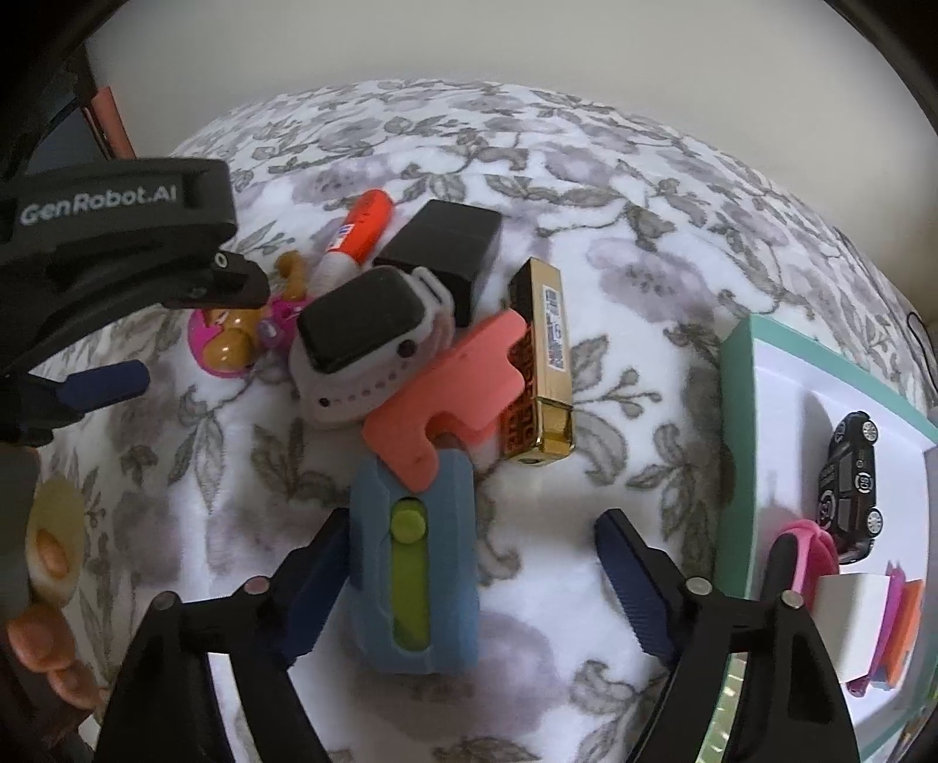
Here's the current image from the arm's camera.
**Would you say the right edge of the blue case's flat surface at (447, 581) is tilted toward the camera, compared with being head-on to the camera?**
yes

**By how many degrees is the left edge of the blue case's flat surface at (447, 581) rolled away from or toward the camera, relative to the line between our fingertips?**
7° away from the camera

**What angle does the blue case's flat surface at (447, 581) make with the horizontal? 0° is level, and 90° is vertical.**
8°

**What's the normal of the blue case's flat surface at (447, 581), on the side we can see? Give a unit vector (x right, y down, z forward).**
(-0.14, -0.39, -0.91)

